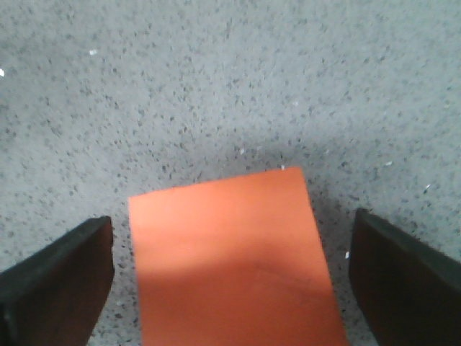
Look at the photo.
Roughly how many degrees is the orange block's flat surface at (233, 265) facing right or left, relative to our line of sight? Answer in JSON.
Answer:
{"direction": "right", "degrees": 1}
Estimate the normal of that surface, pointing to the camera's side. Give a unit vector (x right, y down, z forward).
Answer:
[0.02, -0.35, -0.94]
